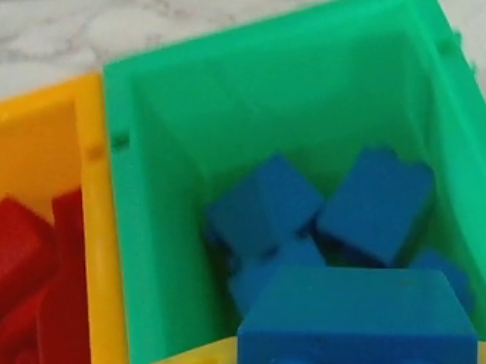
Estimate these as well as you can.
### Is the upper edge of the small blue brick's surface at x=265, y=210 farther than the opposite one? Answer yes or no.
yes

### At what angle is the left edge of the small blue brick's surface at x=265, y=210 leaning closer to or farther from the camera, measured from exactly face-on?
farther from the camera by 16°

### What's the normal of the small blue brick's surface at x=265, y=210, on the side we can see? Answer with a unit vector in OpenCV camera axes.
[-0.28, -0.44, -0.86]

